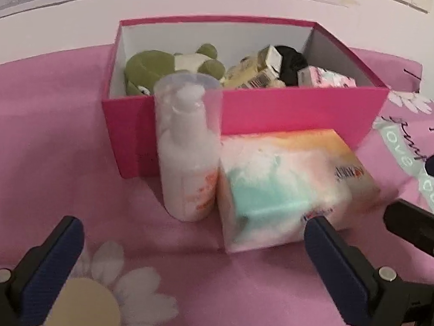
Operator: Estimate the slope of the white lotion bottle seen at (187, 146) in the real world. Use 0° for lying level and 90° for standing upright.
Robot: 76°
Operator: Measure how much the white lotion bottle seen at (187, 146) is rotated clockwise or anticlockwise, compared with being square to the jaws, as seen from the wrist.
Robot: 1° anticlockwise
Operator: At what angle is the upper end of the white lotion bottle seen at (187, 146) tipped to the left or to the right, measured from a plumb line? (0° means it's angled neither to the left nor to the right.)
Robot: 1° to the left
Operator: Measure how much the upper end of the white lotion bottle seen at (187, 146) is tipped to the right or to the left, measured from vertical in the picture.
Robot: 1° to the left
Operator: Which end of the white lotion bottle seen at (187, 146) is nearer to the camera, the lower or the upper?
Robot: the upper end
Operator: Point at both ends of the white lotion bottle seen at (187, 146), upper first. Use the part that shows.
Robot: (186, 71) and (189, 221)
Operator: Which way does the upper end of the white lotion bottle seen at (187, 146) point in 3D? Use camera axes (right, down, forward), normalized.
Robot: (0.04, -0.85, -0.53)
